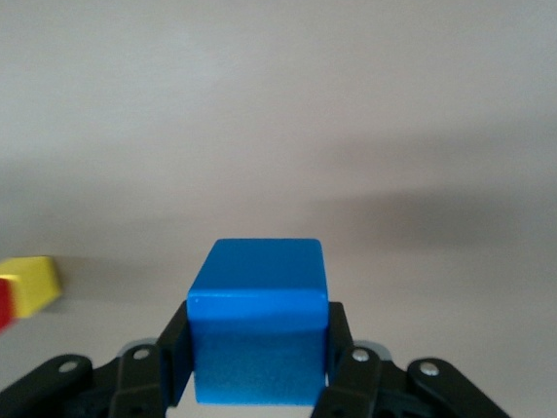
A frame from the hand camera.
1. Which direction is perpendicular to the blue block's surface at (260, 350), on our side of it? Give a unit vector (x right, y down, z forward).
[-0.08, 0.24, -0.97]
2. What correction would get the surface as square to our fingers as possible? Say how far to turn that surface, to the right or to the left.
turn it to the right by 4°
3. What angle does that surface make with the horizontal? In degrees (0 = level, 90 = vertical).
3°
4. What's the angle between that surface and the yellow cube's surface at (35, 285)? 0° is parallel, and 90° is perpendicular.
86°
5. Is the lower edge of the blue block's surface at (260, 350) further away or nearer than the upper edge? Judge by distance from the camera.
further away
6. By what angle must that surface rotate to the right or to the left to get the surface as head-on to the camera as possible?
turn it to the right by 8°
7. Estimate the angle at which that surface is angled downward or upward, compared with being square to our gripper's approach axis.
downward by 4°
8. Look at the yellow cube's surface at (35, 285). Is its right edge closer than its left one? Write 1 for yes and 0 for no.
0
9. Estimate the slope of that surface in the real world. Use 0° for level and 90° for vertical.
89°
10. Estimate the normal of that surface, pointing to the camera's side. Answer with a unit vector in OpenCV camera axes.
[0.97, -0.13, -0.18]
